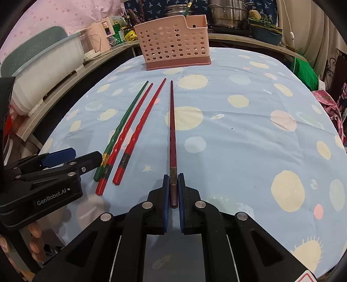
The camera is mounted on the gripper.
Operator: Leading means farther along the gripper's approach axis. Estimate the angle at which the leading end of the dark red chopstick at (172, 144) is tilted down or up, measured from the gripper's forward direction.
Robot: up by 34 deg
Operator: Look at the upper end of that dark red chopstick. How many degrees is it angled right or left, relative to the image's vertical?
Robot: left by 1 deg
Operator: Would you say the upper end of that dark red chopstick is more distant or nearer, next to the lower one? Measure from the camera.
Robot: more distant
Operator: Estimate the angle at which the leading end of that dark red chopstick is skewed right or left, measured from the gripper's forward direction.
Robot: left by 2 deg
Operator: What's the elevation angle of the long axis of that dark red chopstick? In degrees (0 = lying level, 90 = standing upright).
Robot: 3 deg
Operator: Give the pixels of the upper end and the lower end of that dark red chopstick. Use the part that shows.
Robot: (171, 80) and (174, 208)
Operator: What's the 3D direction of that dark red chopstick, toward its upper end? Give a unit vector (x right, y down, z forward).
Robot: [-0.02, -0.73, 0.68]
